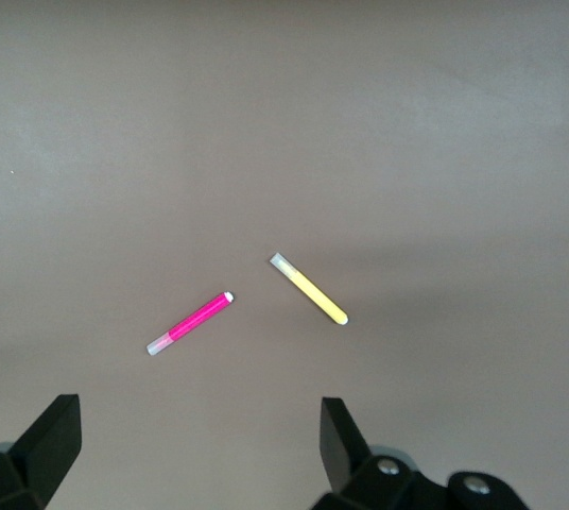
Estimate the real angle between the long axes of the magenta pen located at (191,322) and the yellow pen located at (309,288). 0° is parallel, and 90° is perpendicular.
78 degrees
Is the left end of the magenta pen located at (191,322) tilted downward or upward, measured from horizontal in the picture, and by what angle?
downward by 35 degrees
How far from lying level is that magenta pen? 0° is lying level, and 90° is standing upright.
2 degrees
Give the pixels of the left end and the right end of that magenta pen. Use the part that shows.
(148,352) and (232,294)
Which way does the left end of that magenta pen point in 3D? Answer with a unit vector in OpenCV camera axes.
x=-0.82, y=0.57, z=-0.01
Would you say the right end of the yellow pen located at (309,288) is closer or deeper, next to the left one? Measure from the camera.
deeper
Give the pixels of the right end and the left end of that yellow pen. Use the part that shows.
(346,322) and (273,256)
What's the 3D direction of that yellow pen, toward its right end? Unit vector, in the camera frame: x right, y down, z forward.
x=0.72, y=0.66, z=0.22
